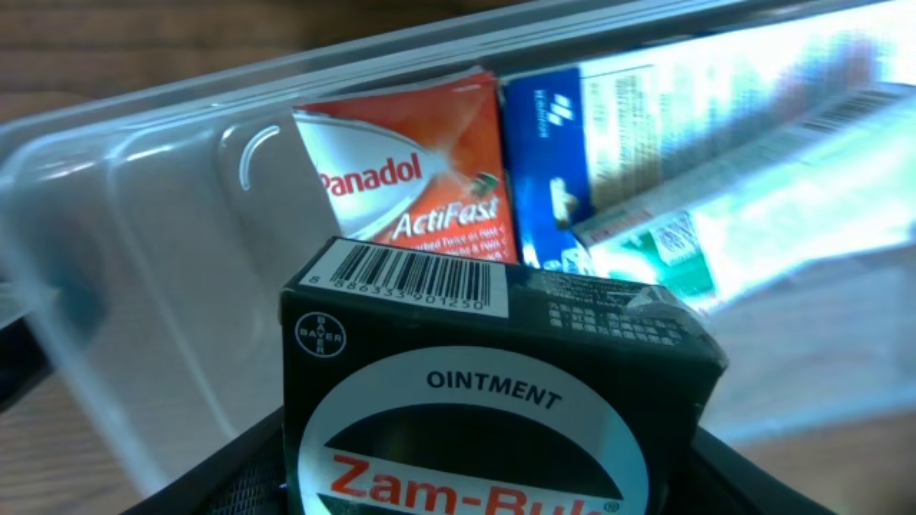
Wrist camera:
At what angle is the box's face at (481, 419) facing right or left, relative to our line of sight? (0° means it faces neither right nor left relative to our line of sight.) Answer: left by 4°
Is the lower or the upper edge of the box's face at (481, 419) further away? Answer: lower
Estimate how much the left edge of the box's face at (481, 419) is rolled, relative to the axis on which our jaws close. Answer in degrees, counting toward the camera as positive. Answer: -5
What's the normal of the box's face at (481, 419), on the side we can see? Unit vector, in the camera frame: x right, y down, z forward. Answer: [-0.09, 0.33, -0.94]
